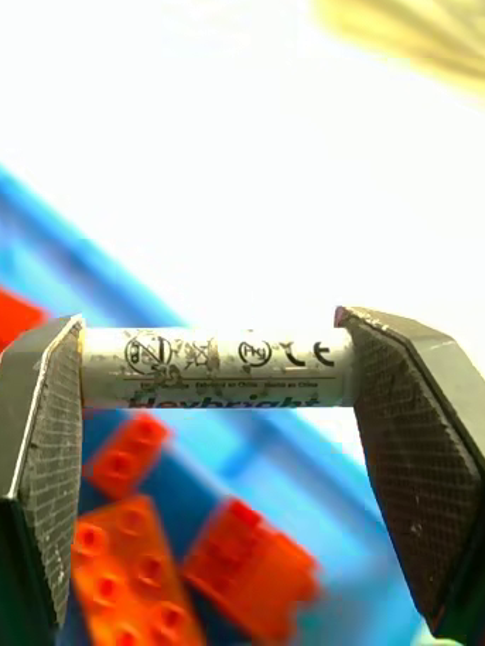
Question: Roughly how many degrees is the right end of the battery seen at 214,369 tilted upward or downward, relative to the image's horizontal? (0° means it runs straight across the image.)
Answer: 0 degrees

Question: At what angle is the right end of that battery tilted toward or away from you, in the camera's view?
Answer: 1 degree away

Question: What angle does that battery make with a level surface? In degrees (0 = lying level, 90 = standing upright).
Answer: 13 degrees

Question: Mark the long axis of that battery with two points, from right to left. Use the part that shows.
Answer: 353,370 and 82,368

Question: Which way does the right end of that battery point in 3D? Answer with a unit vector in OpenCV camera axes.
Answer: (1.00, 0.00, 0.07)

